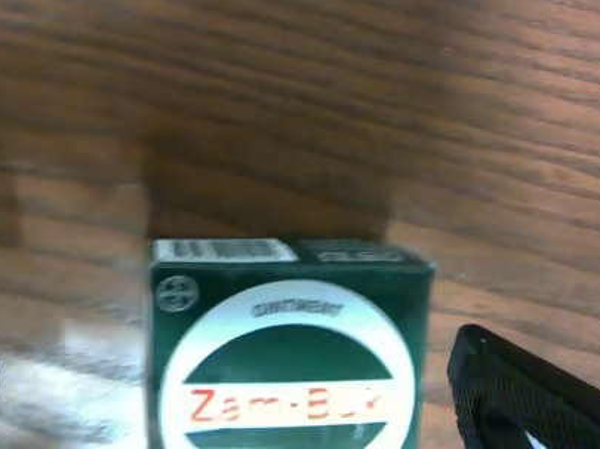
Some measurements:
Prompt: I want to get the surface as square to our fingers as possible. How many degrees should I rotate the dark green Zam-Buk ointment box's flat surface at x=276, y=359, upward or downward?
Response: Turn it 20° downward.

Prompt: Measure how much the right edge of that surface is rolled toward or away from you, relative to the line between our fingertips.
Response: 7° away from me.

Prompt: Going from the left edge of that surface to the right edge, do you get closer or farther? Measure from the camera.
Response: Farther.

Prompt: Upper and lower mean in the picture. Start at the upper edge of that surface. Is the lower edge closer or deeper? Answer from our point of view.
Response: Deeper.

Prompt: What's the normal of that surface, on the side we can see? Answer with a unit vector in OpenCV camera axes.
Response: [0.29, 0.19, -0.94]

